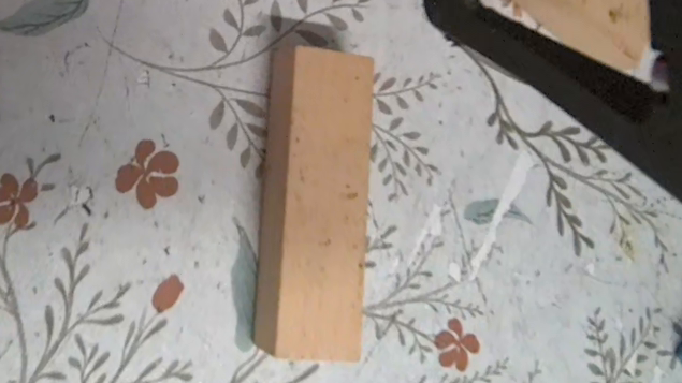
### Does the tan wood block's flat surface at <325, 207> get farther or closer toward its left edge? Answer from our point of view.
closer

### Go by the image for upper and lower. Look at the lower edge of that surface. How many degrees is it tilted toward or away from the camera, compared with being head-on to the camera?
4 degrees away from the camera

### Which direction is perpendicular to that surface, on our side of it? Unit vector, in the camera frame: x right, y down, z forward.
(0.51, 0.04, -0.86)

